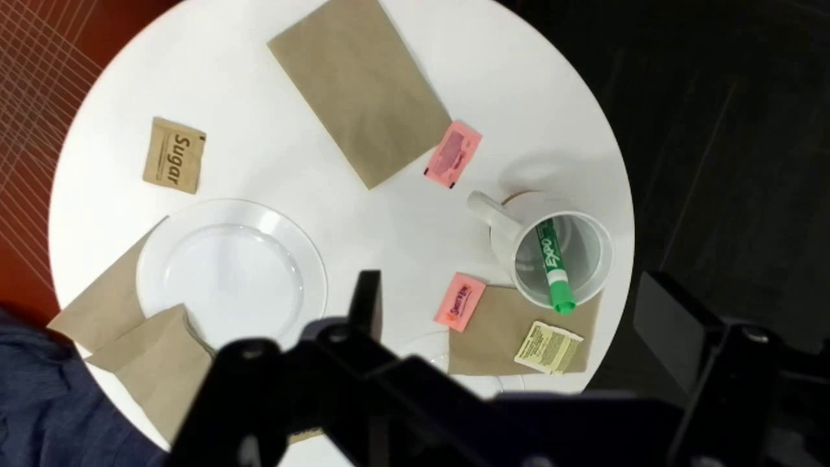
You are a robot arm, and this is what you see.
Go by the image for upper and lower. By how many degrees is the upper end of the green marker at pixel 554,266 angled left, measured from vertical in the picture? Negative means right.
14
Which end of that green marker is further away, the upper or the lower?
upper
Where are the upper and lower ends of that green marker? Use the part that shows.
543,220 and 566,314
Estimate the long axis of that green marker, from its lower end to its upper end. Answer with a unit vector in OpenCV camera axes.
[0.00, -0.75, 0.66]
